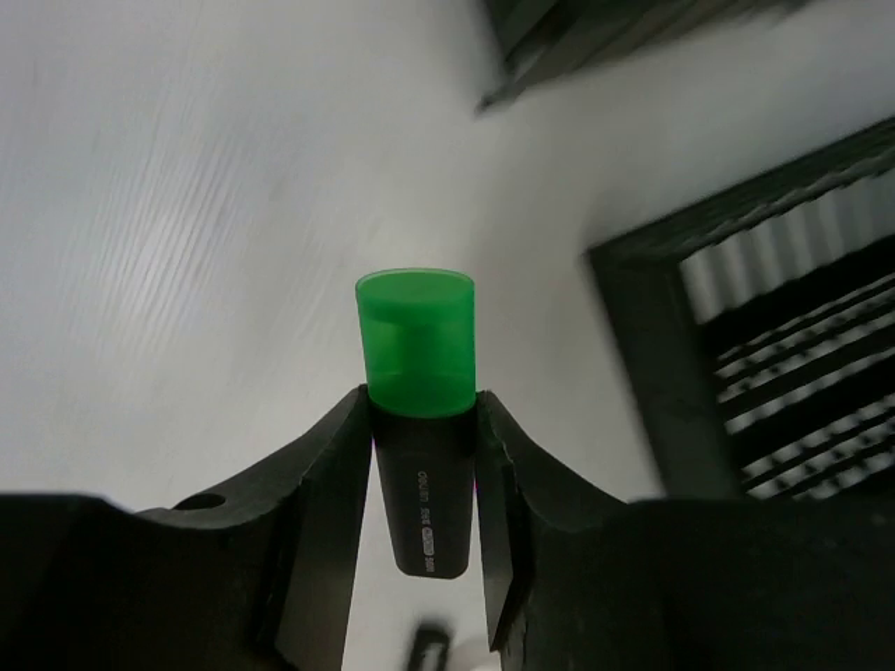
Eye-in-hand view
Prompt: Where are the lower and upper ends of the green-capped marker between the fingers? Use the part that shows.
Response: x=433, y=578 and x=412, y=268

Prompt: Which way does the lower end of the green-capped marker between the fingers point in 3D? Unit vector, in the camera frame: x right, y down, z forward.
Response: x=0.03, y=0.88, z=0.47

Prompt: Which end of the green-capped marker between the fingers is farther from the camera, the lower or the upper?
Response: lower

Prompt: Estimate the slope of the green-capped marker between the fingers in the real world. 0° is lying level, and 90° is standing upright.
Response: 18 degrees

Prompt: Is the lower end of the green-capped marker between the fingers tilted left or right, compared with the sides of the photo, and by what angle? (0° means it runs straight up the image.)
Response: right by 4 degrees

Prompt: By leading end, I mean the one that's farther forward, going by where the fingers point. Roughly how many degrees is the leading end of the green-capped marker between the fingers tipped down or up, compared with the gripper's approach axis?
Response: up by 68 degrees

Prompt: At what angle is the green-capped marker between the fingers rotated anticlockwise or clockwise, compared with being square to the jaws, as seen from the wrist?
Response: anticlockwise by 3 degrees

